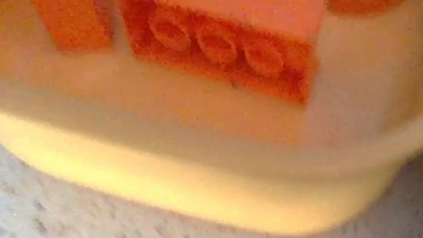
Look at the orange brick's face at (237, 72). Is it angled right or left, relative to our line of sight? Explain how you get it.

Normal (right, down, forward): (-0.34, 0.75, -0.57)
Result: left

